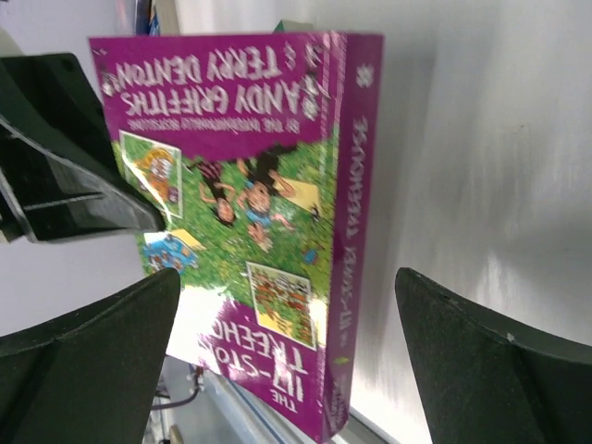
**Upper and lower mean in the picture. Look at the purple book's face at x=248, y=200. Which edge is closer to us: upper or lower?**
The upper edge

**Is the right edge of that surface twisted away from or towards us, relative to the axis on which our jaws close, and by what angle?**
31° towards us

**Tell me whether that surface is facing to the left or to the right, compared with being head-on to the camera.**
To the left

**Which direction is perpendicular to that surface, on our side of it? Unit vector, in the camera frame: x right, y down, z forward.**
[-0.51, 0.36, -0.78]

